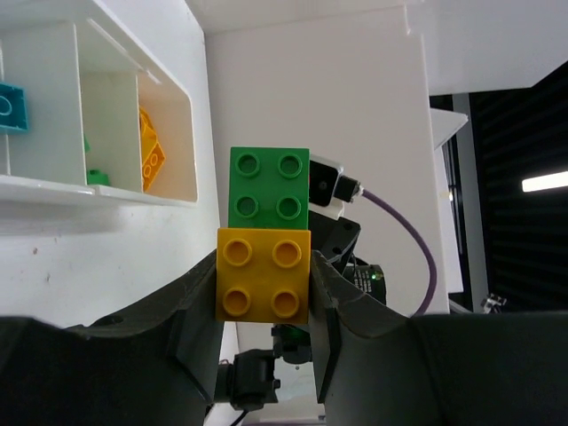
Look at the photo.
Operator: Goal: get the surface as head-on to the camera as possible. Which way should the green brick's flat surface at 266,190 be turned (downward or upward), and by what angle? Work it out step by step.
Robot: Normal (right, down, forward): x=-0.01, y=-0.07, z=-1.00
Result: Turn it down by 8°.
